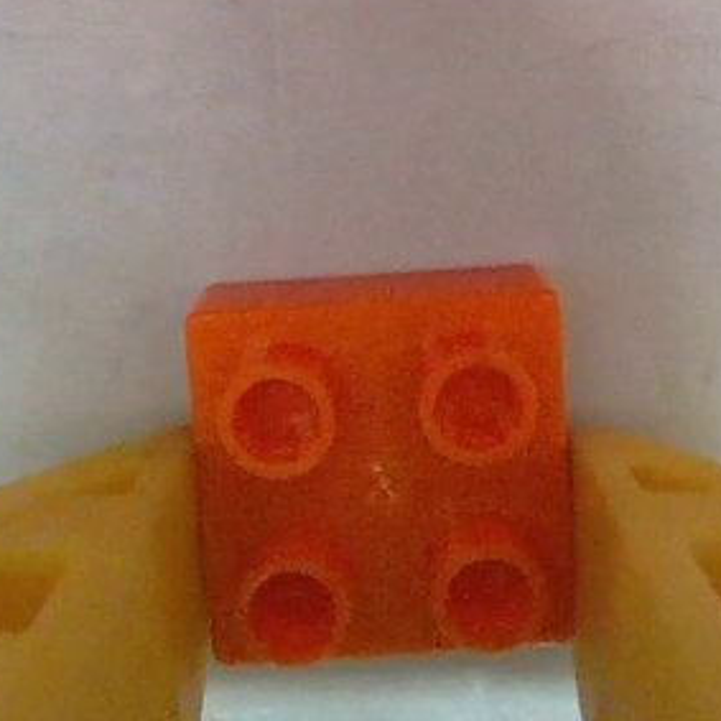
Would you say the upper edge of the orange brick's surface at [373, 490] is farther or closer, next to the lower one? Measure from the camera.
closer

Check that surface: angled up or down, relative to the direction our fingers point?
up

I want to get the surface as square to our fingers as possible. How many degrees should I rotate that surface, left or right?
turn it left by 1°

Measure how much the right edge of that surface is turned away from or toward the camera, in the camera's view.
0°

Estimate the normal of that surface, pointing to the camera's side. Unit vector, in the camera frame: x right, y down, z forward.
(-0.01, 0.27, -0.96)

